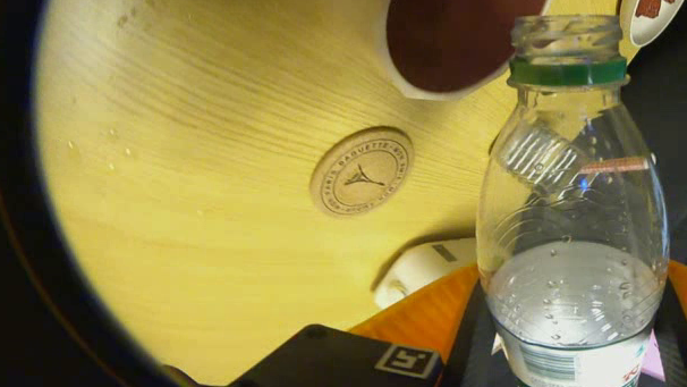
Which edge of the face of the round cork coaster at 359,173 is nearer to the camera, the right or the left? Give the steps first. Normal (right, down, forward): x=0.47, y=0.63, z=-0.62
Result: Left
